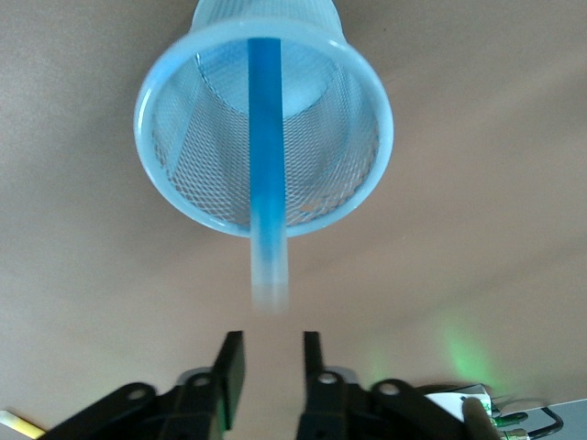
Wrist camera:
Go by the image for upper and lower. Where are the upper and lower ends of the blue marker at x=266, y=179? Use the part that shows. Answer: x=263, y=38 and x=270, y=309
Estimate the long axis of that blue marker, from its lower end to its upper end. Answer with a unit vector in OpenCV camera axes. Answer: [-0.04, -0.98, 0.19]
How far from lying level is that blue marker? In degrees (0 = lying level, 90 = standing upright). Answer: 56 deg
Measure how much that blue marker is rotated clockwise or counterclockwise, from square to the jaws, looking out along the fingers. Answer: 1 deg CCW
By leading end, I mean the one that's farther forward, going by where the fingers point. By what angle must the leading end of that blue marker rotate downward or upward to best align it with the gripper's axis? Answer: turn it 72 deg down
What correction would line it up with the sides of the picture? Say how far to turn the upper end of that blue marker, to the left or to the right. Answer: turn it 1 deg right
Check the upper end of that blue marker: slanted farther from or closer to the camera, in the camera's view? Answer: farther
